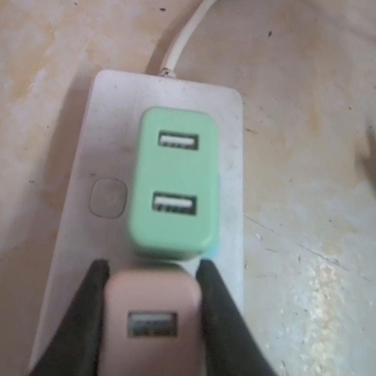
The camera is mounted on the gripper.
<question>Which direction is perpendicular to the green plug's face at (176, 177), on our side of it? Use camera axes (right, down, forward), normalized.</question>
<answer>x=0.16, y=-0.21, z=-0.96</answer>
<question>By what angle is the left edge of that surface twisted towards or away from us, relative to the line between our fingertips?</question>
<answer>towards us by 3°</answer>
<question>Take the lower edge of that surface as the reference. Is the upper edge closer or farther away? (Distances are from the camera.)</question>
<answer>farther away</answer>
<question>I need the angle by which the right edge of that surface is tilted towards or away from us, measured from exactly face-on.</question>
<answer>away from us by 8°</answer>
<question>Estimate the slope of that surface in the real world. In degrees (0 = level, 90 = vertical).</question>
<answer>2°</answer>
